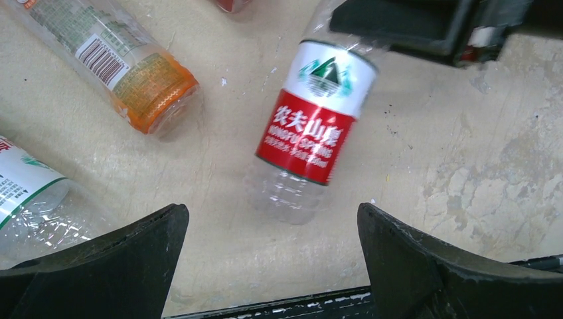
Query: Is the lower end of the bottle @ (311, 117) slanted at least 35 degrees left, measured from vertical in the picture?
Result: no
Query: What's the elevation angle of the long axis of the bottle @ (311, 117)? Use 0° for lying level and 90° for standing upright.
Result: 15 degrees
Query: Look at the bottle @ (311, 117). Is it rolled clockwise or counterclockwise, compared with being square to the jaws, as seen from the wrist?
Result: clockwise
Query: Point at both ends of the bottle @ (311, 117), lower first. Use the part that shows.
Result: (272, 216) and (356, 4)
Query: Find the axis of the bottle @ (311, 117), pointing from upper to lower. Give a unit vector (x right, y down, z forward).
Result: [-0.36, 0.92, 0.14]
